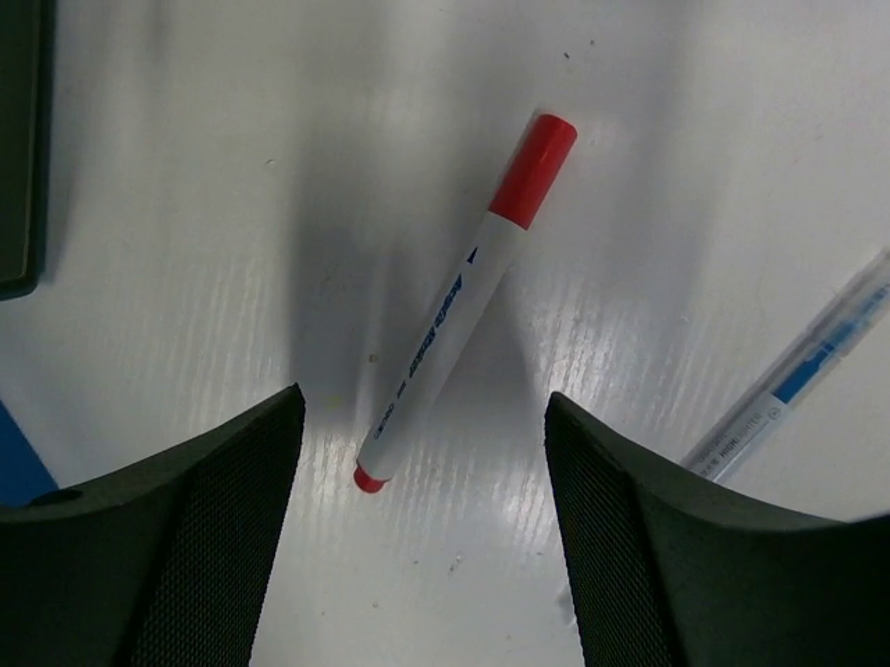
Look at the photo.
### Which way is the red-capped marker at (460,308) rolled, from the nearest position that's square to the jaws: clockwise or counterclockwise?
CW

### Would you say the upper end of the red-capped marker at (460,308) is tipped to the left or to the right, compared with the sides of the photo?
right

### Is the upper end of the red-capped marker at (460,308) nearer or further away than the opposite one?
nearer

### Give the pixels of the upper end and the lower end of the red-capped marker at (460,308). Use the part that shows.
(561,119) and (364,490)

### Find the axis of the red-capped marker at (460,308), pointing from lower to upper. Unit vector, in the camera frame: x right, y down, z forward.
[0.46, -0.87, -0.20]

